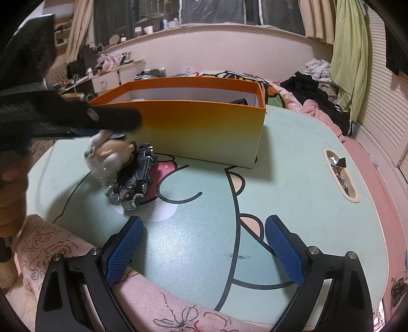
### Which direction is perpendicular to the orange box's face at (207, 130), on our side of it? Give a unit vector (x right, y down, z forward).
[-0.25, 0.71, -0.66]

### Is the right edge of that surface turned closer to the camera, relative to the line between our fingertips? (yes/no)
Yes.

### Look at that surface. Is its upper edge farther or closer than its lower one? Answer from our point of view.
Closer.

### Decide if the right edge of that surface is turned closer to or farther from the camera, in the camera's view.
Closer.

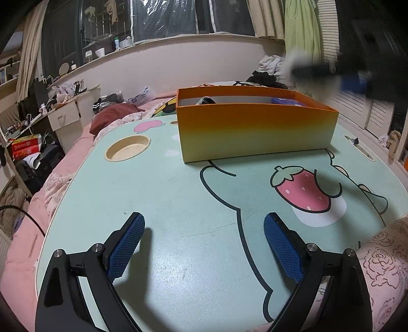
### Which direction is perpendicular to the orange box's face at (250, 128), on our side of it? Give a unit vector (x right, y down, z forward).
[0.13, 0.68, -0.72]

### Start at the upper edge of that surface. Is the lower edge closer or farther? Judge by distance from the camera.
Farther.

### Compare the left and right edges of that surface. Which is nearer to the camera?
Left.

